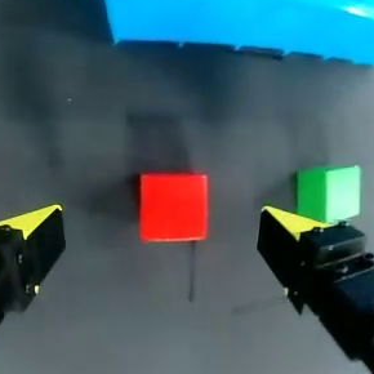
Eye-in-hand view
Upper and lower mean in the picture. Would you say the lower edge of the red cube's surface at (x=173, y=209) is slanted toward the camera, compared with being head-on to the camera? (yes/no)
No.
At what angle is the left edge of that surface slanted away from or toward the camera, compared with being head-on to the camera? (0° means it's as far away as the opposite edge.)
7° toward the camera.
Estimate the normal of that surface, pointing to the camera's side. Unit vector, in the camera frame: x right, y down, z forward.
[0.17, 0.09, -0.98]
